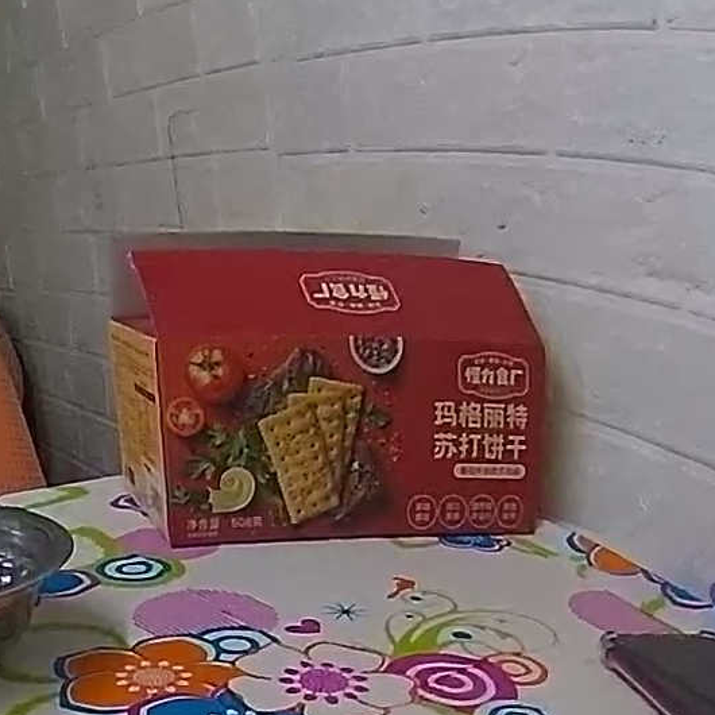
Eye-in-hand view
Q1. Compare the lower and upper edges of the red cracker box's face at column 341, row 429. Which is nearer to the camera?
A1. Upper

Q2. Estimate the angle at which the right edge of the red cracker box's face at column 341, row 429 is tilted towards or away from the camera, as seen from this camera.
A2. Away by 22 degrees

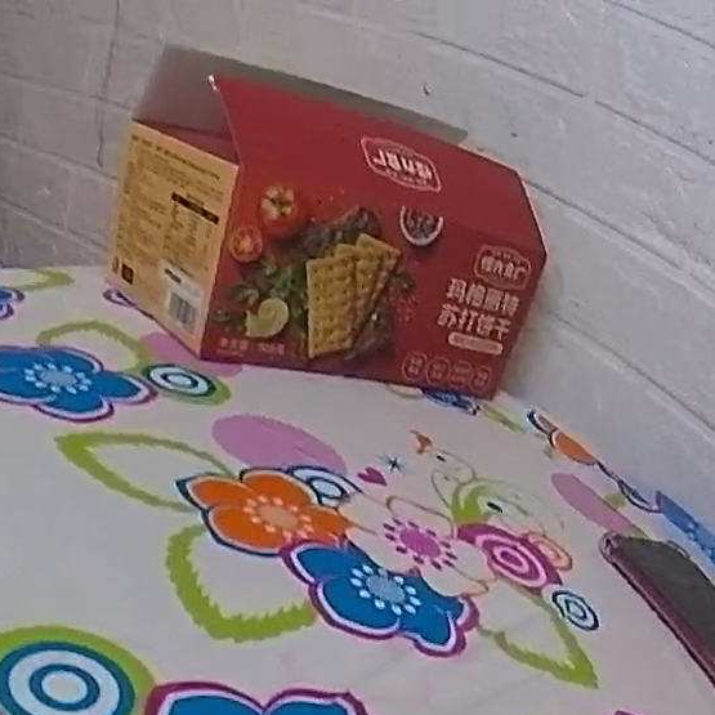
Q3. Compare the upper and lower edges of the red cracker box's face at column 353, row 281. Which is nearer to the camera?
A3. Upper

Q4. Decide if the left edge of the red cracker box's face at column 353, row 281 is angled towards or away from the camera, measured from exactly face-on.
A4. Towards

